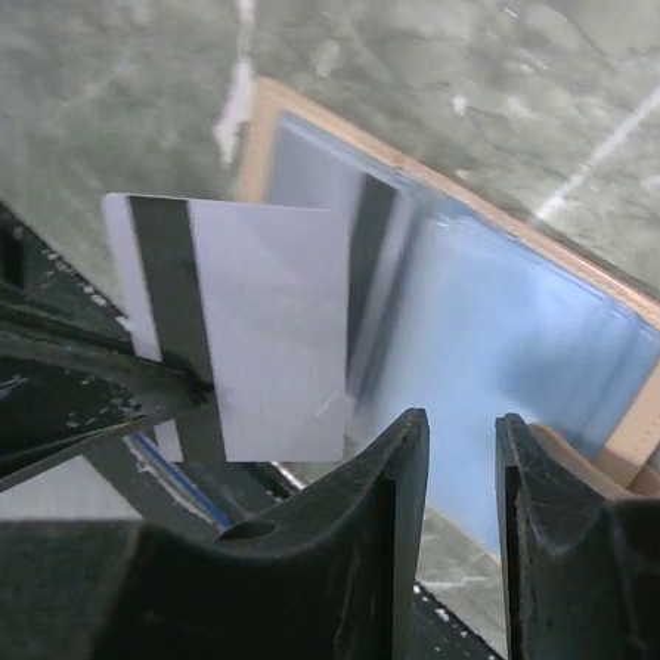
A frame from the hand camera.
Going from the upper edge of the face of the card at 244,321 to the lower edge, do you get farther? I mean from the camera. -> Yes.
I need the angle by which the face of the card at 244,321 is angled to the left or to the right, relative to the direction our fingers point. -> 7 degrees right.
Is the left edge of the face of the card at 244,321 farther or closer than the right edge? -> Farther.
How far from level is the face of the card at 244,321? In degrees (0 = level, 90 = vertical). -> 41 degrees.
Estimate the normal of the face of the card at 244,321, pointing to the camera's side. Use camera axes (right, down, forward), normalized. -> x=-0.09, y=0.57, z=-0.82
